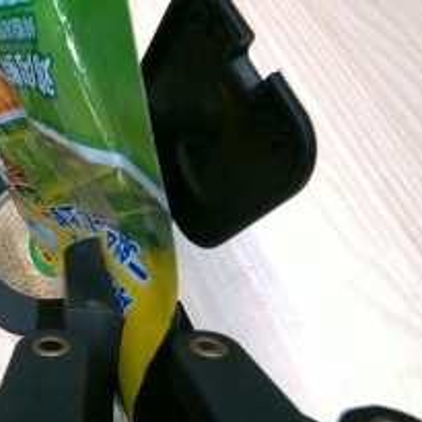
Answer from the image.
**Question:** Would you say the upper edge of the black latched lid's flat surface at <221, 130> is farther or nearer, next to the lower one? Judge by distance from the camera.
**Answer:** Nearer.

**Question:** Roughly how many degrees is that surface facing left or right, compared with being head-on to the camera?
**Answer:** 49° left.

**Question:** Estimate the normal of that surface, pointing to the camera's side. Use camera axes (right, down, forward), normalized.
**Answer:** [-0.76, 0.26, -0.60]

